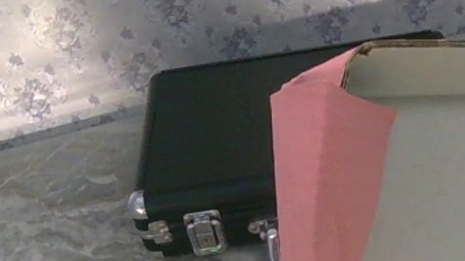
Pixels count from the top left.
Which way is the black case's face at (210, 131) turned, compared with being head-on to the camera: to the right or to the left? left
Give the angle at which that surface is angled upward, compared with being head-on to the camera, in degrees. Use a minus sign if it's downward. 55
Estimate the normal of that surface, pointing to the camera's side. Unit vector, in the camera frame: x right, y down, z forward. (-0.18, -0.81, -0.56)
